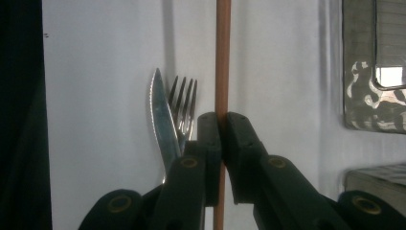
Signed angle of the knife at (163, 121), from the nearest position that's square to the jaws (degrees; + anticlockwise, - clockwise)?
12
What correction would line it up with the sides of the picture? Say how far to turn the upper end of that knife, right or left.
turn it 12 degrees right
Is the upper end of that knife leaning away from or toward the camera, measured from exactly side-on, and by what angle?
2 degrees toward the camera
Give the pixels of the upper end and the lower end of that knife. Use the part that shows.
(151, 69) and (174, 173)
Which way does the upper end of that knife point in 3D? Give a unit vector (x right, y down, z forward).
[-0.20, -0.98, -0.05]
